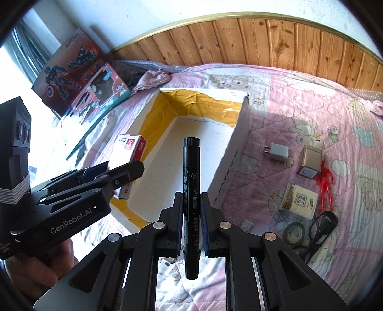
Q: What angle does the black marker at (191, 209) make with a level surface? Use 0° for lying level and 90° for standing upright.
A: 20 degrees
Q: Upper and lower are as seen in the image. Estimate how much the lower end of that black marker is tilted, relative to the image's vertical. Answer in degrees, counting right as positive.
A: -1
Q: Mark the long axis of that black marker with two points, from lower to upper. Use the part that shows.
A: (190, 279) and (192, 137)
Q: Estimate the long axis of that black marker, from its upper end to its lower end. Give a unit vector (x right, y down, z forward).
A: (0.00, 0.99, -0.14)
